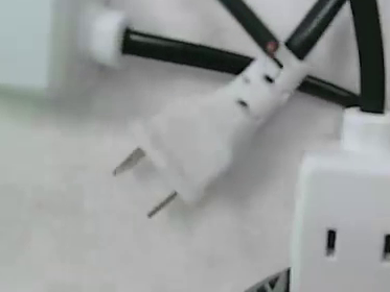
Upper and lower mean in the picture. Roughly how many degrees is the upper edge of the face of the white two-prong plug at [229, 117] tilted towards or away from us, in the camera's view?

Towards us by 15°

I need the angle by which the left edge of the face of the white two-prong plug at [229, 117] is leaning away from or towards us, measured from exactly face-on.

Away from us by 6°

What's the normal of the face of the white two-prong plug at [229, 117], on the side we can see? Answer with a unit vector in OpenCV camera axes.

[-0.16, 0.31, -0.94]

